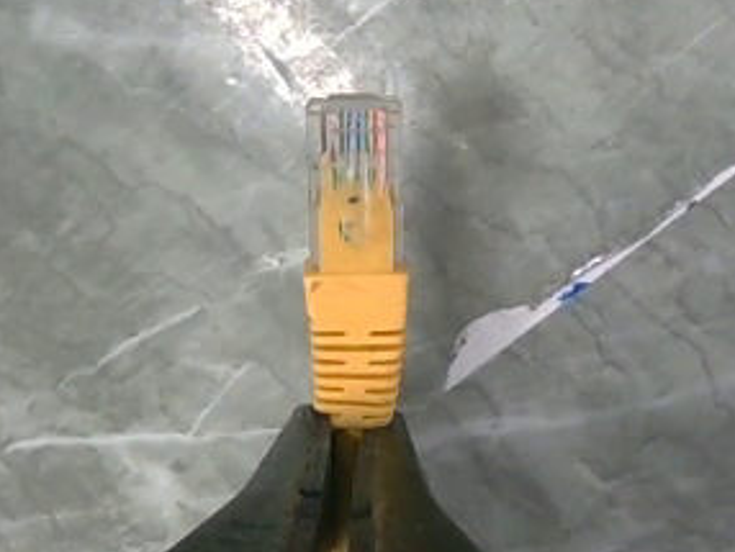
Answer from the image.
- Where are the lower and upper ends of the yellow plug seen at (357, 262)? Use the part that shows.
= (361, 427) and (353, 95)
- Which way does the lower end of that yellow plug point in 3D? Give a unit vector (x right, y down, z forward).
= x=0.02, y=0.95, z=0.32
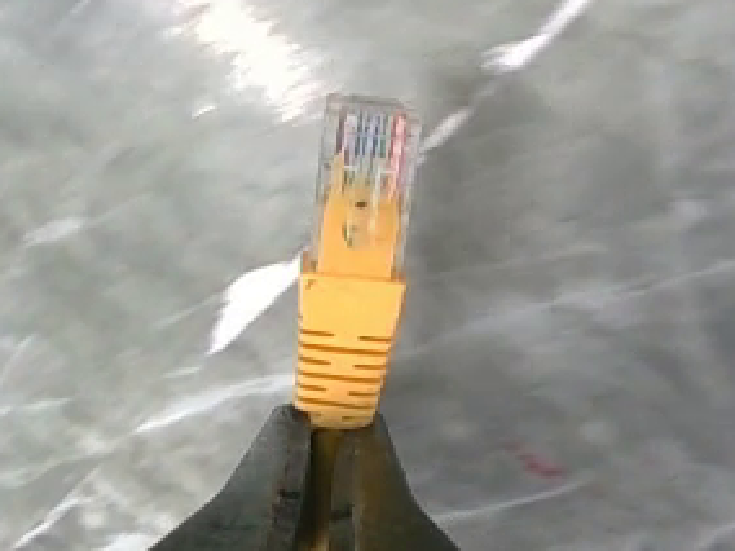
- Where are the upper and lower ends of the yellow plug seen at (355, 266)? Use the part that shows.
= (376, 100) and (335, 429)
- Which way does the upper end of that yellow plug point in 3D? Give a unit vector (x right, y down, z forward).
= x=0.12, y=-0.93, z=-0.35
